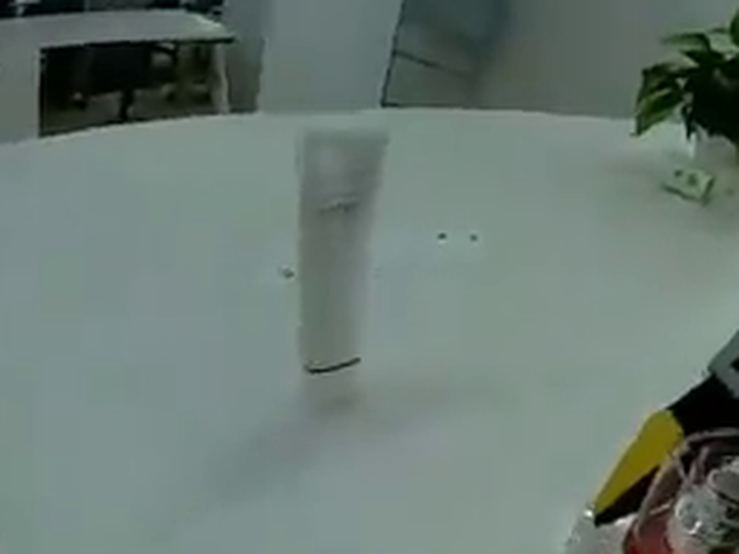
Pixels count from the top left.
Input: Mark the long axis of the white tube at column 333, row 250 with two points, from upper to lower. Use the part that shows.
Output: column 343, row 127 and column 329, row 374
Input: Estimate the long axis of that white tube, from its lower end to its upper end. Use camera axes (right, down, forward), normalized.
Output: x=0.06, y=-0.92, z=-0.38
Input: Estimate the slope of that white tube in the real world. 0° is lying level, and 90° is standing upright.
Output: 85 degrees
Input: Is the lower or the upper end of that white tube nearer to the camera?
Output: the upper end
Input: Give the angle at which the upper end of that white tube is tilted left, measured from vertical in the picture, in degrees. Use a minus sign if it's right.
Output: -3
